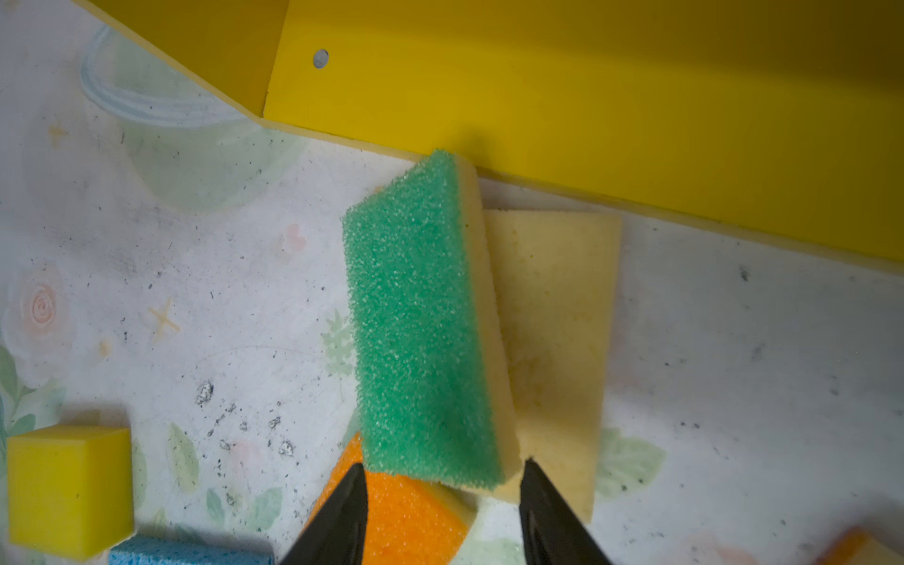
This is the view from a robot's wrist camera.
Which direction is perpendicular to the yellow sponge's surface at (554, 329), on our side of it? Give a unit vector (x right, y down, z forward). [-0.17, -0.07, -0.98]
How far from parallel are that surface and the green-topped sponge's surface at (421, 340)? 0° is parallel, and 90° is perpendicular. 23°
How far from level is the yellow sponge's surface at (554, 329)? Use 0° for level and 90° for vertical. 5°
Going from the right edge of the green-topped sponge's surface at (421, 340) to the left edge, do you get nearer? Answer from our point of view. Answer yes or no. no
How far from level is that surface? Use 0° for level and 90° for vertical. 18°
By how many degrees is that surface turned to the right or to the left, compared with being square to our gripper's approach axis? 39° to the left
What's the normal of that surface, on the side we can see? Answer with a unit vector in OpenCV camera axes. [-0.54, -0.09, -0.84]
